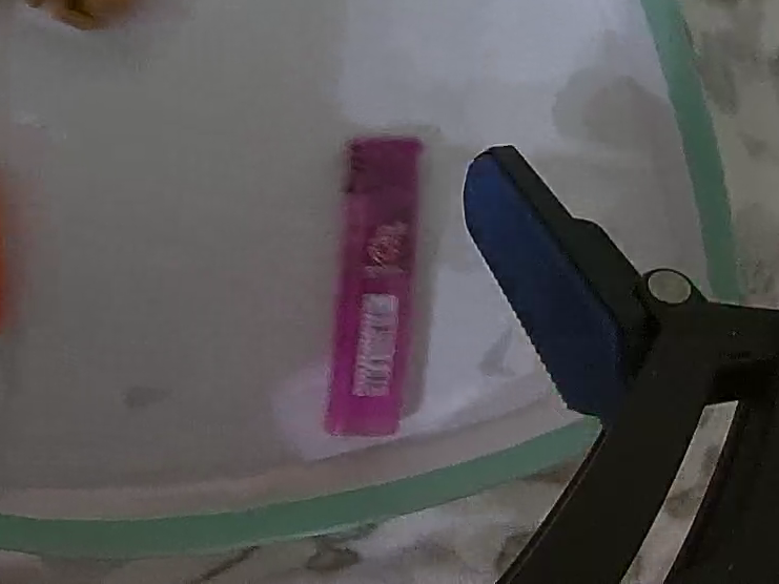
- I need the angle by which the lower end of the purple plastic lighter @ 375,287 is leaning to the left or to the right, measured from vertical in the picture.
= Left by 4°.
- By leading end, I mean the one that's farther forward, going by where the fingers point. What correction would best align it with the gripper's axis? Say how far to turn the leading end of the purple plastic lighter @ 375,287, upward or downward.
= Turn it down by 47°.
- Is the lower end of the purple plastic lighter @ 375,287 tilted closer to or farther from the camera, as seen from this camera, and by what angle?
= 0°.
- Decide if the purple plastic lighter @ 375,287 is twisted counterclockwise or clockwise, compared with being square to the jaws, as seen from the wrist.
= CW.
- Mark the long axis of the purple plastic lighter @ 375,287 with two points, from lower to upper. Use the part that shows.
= 360,436 and 382,137
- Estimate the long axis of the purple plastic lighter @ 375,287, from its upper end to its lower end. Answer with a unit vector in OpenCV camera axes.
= x=-0.04, y=1.00, z=0.01
